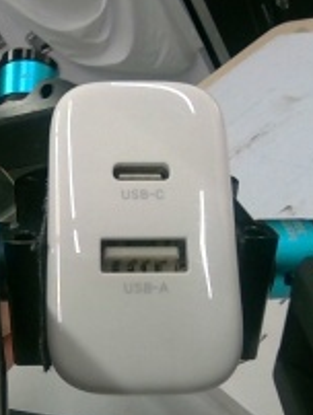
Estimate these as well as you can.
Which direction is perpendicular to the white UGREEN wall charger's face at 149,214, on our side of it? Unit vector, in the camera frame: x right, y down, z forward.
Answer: [0.19, -0.24, -0.95]
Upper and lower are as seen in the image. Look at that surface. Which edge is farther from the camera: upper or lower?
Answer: The upper edge.
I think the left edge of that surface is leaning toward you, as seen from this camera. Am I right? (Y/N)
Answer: Y
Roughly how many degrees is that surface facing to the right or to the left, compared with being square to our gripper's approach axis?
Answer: 2° to the right.
